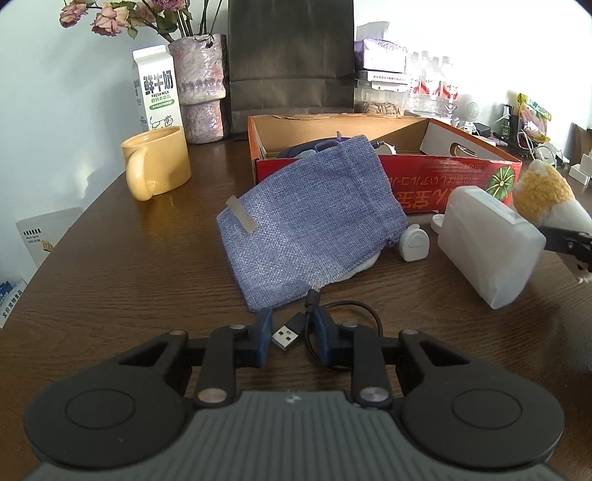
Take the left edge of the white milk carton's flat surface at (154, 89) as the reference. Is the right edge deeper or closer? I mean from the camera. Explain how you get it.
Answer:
Normal (right, down, forward): [0.68, 0.40, -0.62]
Result: Deeper.
